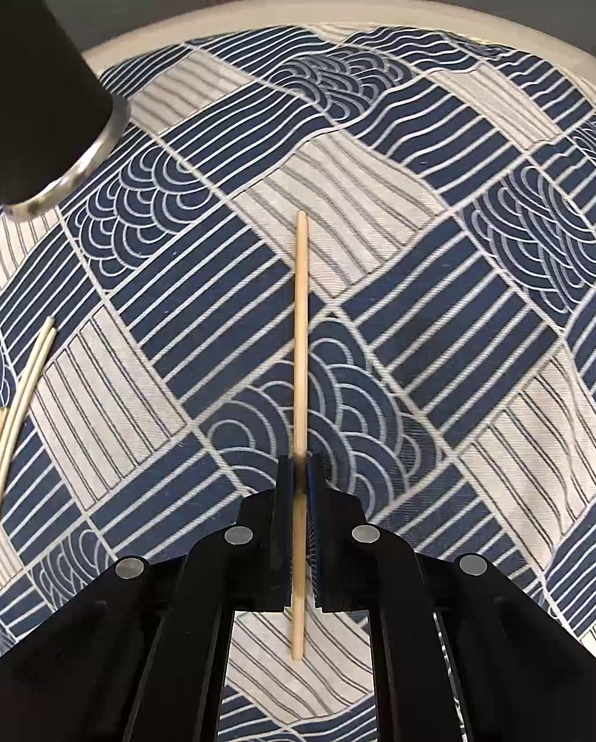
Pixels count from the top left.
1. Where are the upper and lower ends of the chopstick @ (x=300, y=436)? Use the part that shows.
(x=300, y=210) and (x=298, y=660)
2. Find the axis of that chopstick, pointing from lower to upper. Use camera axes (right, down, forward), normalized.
[0.00, -0.98, 0.19]
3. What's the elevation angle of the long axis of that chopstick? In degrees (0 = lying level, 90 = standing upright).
3°
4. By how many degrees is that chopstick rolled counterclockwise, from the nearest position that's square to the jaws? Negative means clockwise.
0
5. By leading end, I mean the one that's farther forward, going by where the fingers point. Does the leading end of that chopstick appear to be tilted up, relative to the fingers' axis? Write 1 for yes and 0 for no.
1
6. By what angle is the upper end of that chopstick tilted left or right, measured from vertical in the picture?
0°
